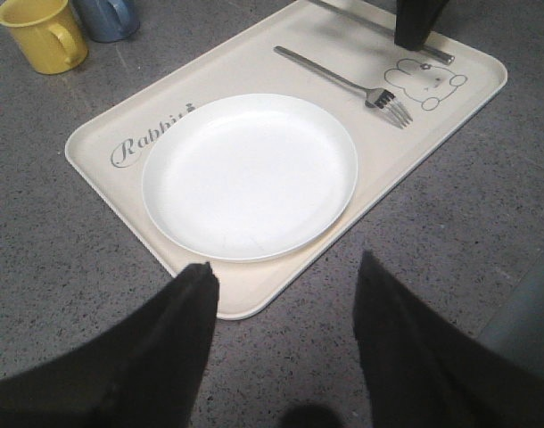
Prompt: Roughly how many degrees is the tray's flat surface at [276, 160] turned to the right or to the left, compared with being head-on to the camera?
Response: 6° left

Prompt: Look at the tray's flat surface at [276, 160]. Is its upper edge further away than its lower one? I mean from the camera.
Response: yes

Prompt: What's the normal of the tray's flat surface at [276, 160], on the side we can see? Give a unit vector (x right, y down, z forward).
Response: x=-0.09, y=-0.58, z=-0.81

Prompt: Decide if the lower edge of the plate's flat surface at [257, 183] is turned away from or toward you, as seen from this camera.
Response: toward

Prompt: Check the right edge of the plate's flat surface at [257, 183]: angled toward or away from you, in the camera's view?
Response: toward

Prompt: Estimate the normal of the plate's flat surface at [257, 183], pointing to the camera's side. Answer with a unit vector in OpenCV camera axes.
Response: x=-0.10, y=-0.56, z=-0.82

